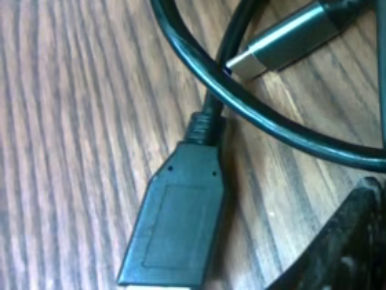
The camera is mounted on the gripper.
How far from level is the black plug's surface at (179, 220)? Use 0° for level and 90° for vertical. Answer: 11°.
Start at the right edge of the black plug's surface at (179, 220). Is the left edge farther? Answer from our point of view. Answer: Yes.
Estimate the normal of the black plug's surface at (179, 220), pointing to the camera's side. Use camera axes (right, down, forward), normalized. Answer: [-0.37, -0.22, -0.90]
